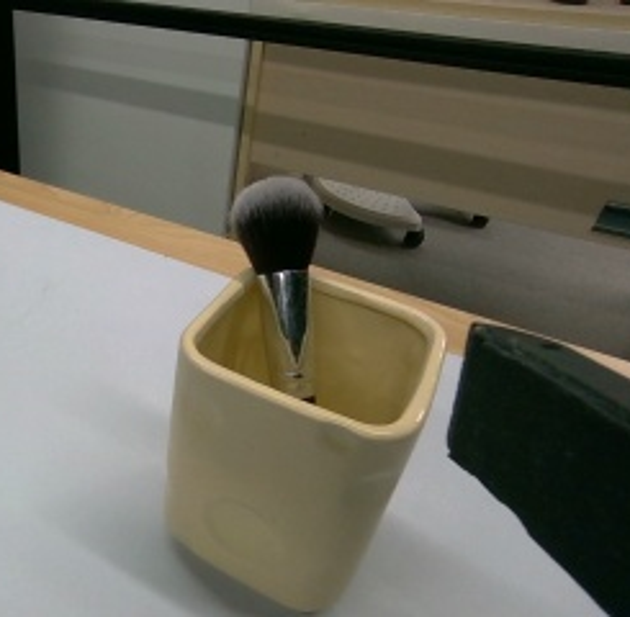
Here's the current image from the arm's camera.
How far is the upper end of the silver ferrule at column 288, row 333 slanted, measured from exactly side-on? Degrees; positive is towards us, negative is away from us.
11
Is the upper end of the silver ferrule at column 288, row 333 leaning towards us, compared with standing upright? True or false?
False.
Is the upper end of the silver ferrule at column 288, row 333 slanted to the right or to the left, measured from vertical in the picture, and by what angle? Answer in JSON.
{"direction": "left", "degrees": 1}
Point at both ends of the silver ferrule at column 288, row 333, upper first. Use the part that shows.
column 287, row 270 and column 289, row 397
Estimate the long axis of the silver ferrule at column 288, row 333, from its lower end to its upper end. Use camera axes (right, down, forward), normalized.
(-0.01, -0.99, -0.15)
